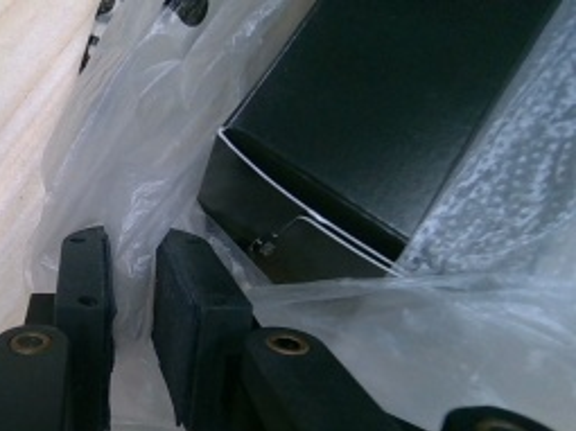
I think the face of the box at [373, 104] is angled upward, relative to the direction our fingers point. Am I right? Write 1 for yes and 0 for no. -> 1
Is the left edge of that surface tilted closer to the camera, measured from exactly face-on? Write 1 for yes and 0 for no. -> 1
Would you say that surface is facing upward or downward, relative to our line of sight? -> upward
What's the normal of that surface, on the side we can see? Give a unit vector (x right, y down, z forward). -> [0.30, -0.27, -0.92]
